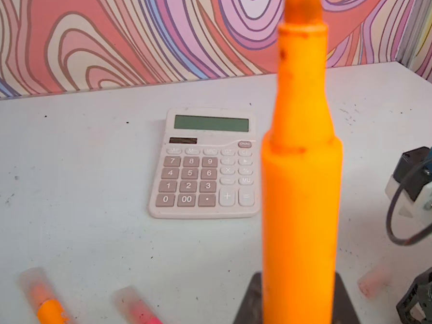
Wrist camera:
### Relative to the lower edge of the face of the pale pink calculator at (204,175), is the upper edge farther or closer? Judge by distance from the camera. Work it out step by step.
Normal (right, down, forward): [0.03, -0.65, -0.76]
Result: Farther.

